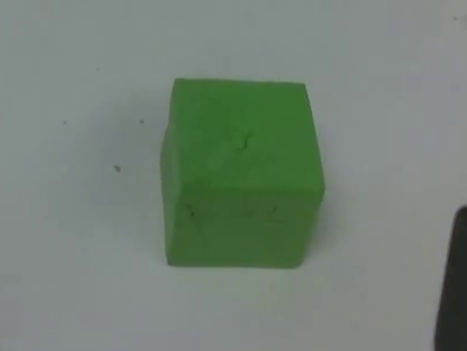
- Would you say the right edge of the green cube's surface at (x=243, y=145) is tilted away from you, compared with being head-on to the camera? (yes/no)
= yes
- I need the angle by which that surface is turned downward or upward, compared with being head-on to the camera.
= up by 38°
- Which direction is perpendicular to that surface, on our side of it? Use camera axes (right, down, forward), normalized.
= (0.15, -0.59, -0.79)
